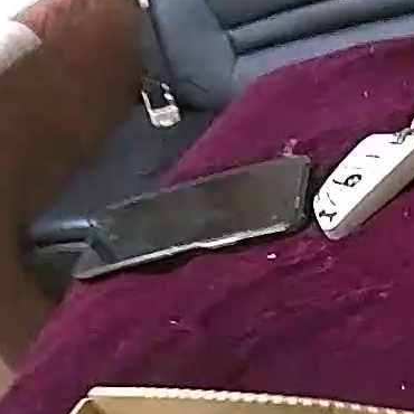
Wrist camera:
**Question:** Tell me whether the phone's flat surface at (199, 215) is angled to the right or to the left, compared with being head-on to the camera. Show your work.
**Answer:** Normal (right, down, forward): (-0.43, -0.75, -0.50)
Result: to the left

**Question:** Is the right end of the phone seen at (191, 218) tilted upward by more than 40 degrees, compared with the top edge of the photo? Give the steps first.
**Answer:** Ends: right (317, 187); left (67, 257)
Result: no

